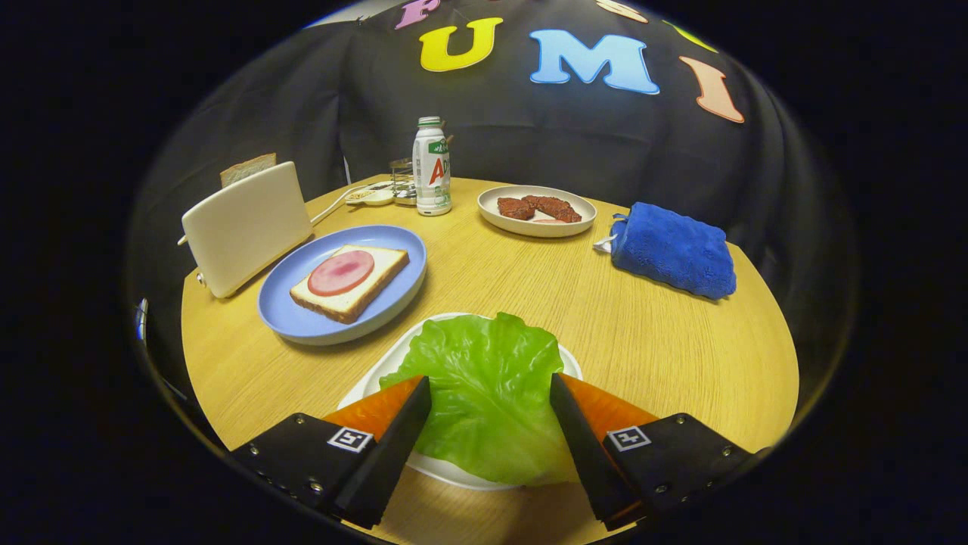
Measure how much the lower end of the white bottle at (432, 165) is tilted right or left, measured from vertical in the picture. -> 3° right.
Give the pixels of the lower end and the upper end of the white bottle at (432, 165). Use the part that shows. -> (435, 215) and (430, 116)
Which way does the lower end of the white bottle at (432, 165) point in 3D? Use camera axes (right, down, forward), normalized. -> x=0.01, y=0.83, z=0.56
